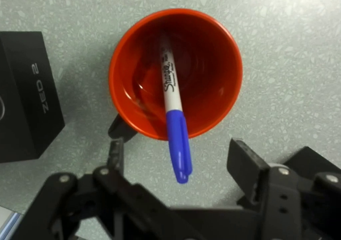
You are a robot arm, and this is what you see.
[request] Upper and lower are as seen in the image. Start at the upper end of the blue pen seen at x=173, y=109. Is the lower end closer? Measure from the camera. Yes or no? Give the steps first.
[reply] Ends: lower x=183, y=183; upper x=164, y=34
Axis, upper to lower (right, down, forward): x=0.10, y=0.86, z=-0.50
Result: Yes
